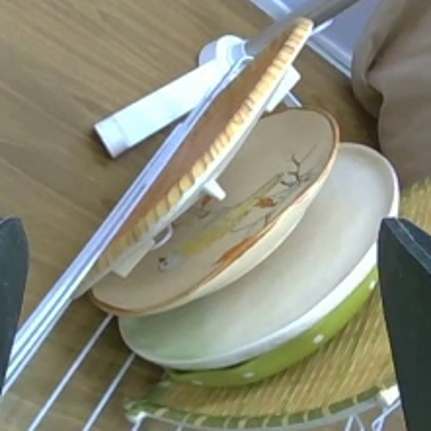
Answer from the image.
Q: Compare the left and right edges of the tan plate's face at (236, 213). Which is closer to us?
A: the right edge
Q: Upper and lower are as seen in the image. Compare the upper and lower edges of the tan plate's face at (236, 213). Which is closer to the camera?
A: the lower edge
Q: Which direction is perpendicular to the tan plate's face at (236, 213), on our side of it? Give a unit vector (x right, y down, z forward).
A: x=-0.57, y=-0.71, z=-0.42
